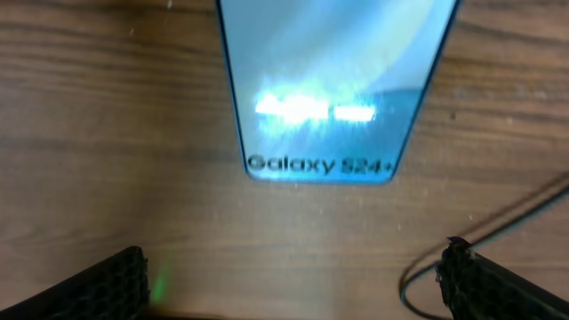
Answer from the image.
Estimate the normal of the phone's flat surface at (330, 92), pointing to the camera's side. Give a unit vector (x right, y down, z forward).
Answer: x=-0.07, y=0.70, z=-0.71
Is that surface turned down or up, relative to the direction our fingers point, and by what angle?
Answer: Down by 19°
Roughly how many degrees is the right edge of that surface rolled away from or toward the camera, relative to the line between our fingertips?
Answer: Toward the camera by 4°
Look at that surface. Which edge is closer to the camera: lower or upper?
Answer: The upper edge
